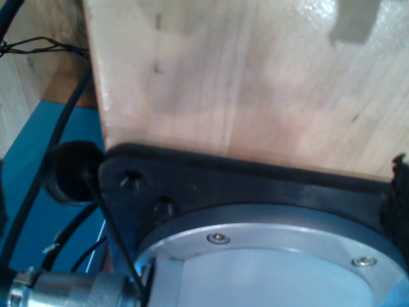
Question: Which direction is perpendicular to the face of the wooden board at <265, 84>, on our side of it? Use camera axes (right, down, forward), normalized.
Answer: (-0.12, 0.71, -0.70)

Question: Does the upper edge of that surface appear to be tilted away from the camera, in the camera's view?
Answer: No

